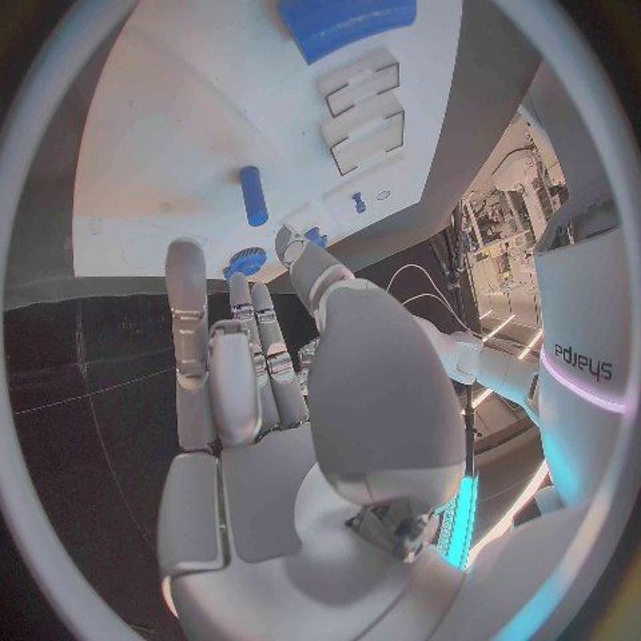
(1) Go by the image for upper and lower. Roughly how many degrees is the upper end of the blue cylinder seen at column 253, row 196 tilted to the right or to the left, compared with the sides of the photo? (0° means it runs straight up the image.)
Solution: 12 degrees left
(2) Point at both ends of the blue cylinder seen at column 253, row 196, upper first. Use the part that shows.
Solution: column 247, row 166 and column 259, row 225
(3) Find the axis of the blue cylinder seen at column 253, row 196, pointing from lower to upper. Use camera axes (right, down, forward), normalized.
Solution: [-0.33, -0.94, 0.07]
